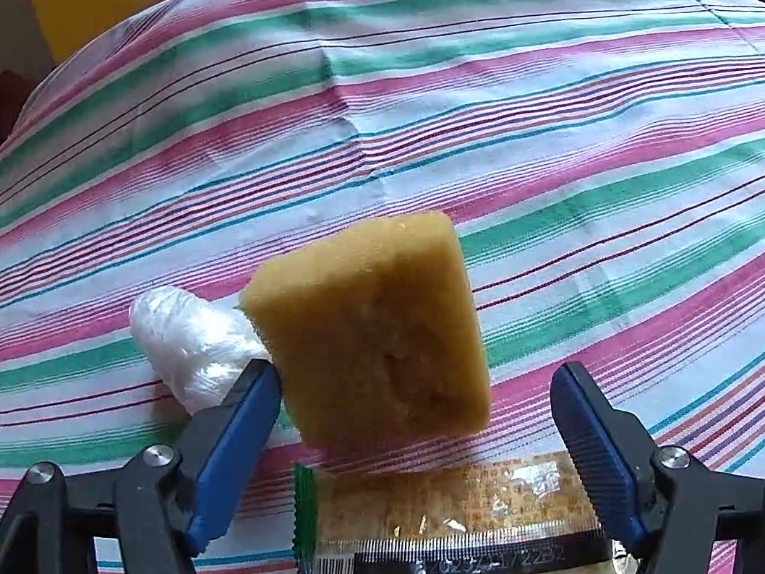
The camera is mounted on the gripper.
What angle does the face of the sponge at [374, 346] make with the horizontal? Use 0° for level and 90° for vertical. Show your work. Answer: Normal (right, down, forward): (0.02, 0.46, -0.89)
Up: (-0.15, -0.47, -0.87)
Result: 56°
